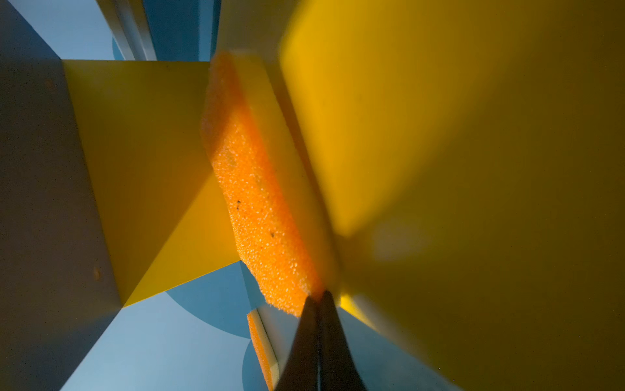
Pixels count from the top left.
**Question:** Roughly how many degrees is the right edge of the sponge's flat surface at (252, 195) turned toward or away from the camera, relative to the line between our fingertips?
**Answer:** Toward the camera by 51 degrees

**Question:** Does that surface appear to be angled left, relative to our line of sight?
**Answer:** Yes

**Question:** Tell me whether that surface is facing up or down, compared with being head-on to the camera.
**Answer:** Down

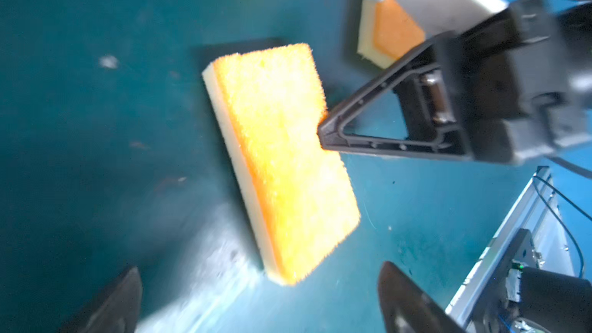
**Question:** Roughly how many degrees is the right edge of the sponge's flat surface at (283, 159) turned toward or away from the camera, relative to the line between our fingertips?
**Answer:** Away from the camera by 29 degrees

